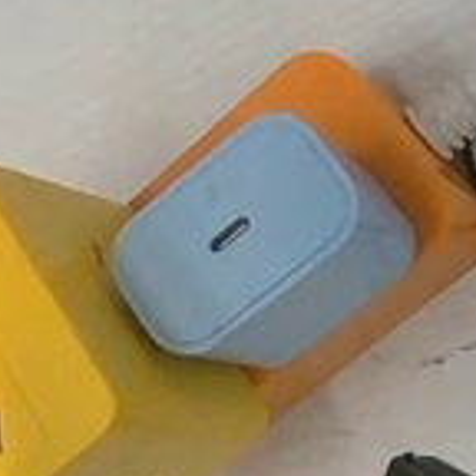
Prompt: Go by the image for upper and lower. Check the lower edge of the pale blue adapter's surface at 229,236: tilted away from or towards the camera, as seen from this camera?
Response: Towards.

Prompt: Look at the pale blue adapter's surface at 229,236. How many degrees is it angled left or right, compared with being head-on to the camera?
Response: Left by 20 deg.

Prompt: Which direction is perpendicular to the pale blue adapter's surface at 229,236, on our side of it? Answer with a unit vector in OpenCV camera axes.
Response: x=-0.33, y=-0.14, z=-0.93

